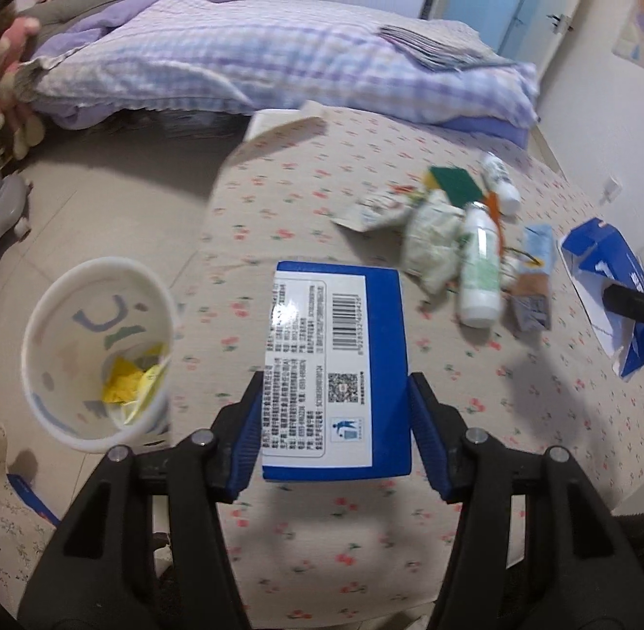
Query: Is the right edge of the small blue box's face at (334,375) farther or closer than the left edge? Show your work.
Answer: Normal (right, down, forward): [0.11, -0.37, -0.92]
Result: farther
